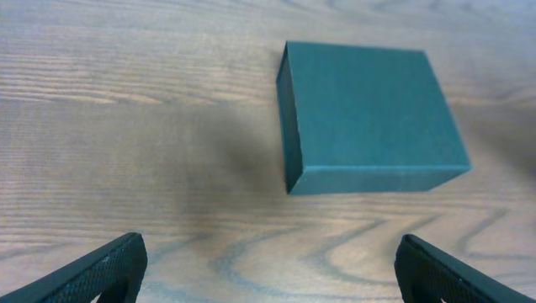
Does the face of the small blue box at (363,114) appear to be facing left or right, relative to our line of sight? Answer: right
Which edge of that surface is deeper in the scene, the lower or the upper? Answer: upper
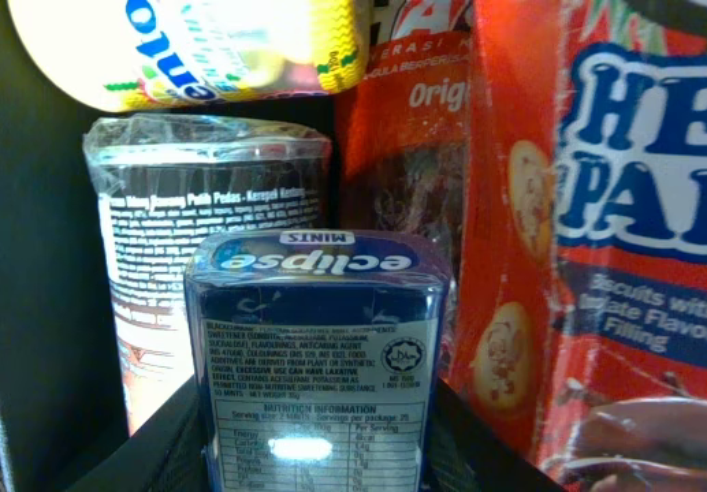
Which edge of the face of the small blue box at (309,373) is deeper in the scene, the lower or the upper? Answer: lower
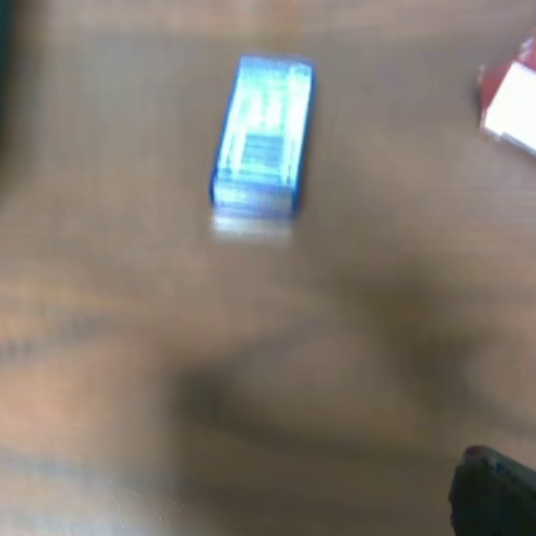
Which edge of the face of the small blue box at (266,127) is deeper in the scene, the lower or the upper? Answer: upper
